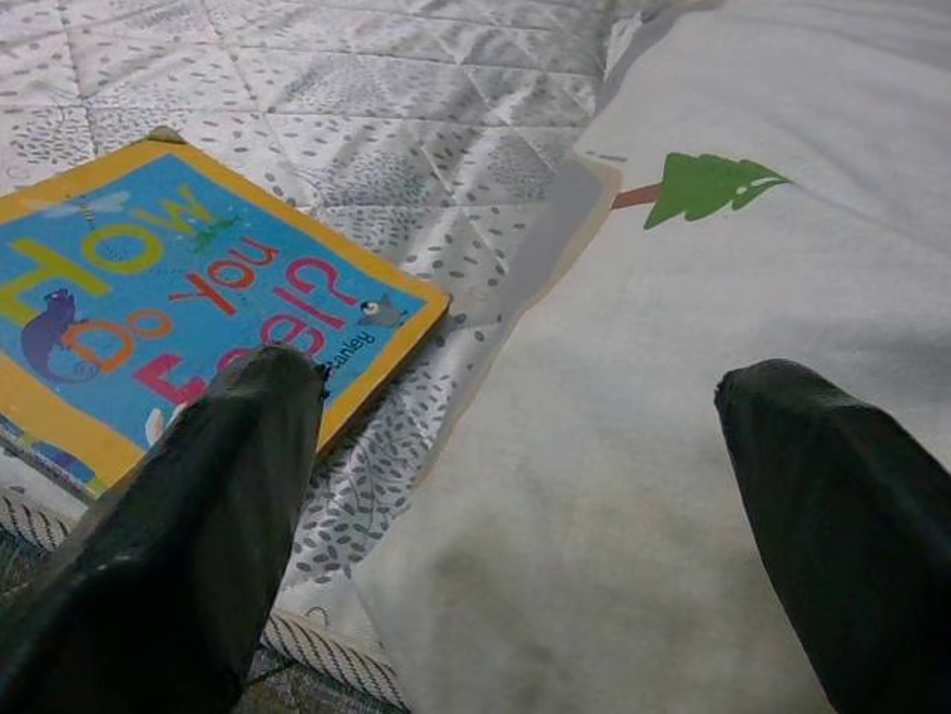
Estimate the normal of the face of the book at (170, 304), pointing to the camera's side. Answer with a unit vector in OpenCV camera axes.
(0.29, -0.65, -0.70)
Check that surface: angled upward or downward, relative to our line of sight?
Up
